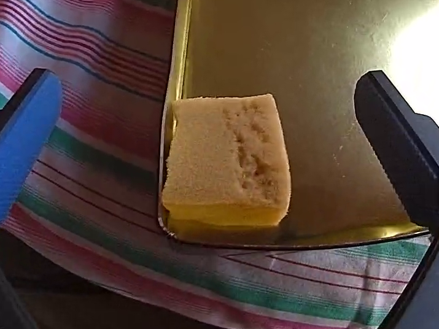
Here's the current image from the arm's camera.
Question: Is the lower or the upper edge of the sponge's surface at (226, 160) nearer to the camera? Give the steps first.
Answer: Normal (right, down, forward): [0.10, -0.44, -0.89]
Result: The lower edge.

